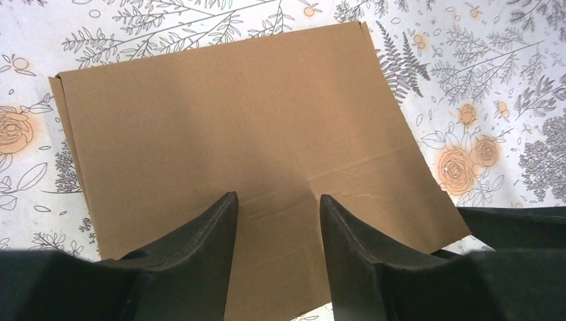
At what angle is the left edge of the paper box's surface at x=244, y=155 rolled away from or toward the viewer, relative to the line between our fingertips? Toward the viewer by 11 degrees.
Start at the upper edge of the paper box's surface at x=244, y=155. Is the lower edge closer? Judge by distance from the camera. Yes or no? Yes.
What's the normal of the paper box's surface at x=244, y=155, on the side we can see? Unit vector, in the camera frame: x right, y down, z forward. [0.19, -0.23, -0.95]
